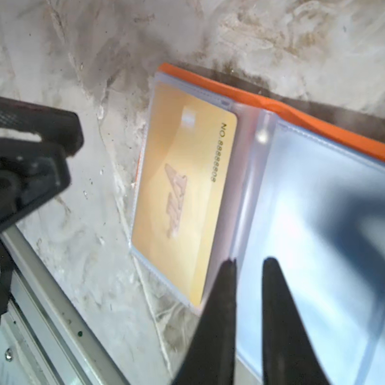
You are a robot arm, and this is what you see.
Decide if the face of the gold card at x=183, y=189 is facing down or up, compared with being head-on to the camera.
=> Down
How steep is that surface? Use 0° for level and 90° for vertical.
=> 1 deg
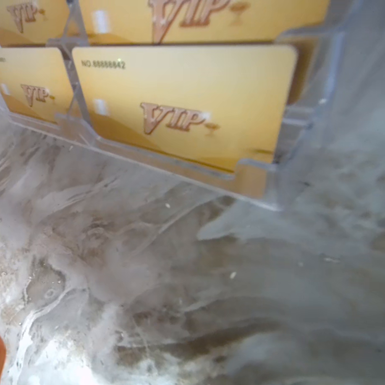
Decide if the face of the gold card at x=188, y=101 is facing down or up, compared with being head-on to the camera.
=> Down
